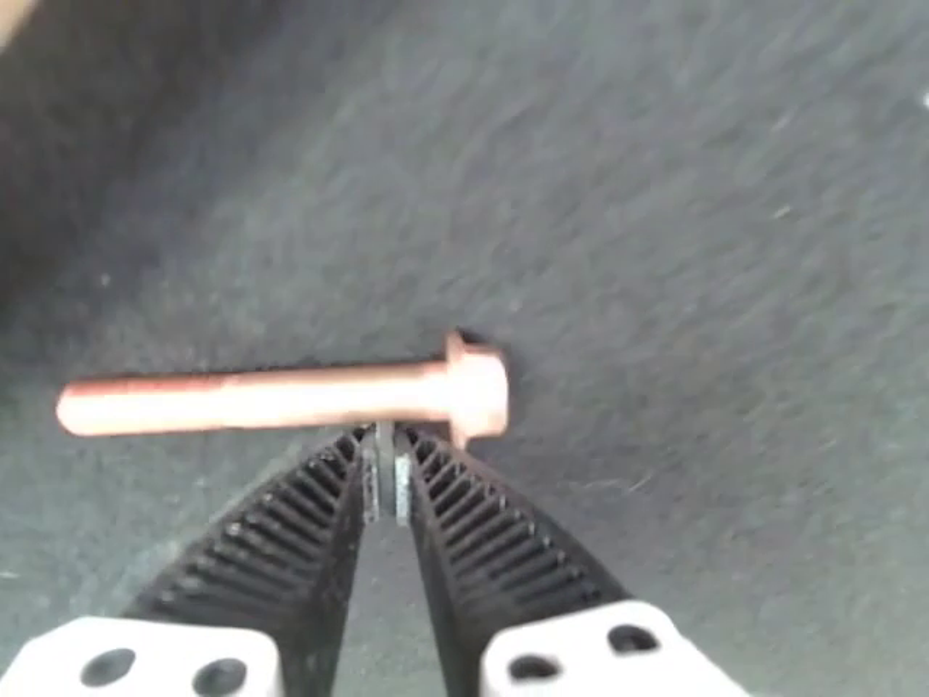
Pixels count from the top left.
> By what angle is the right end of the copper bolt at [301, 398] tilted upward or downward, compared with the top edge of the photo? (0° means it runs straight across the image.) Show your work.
Ends: right [507, 387]; left [57, 412]
Result: 3 degrees upward
